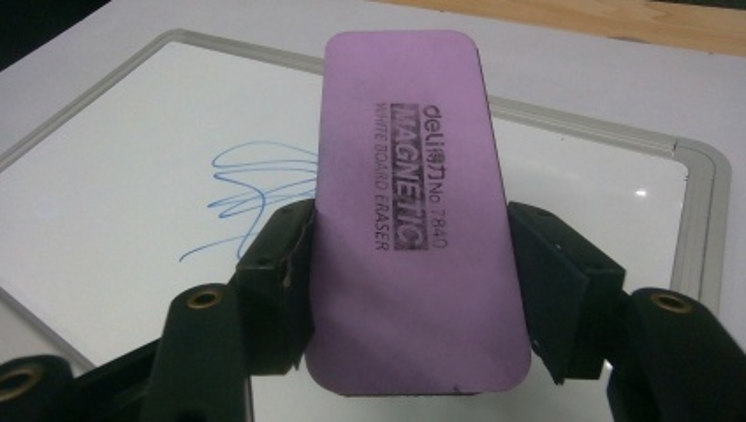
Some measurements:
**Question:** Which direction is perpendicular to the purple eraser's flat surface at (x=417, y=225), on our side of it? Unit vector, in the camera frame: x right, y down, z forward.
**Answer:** (-0.02, -0.37, -0.93)

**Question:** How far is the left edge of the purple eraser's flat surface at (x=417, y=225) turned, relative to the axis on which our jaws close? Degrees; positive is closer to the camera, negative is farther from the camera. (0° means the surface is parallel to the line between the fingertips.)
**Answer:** -2

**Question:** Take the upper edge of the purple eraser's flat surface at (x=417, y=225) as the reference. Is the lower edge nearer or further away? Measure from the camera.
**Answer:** Nearer

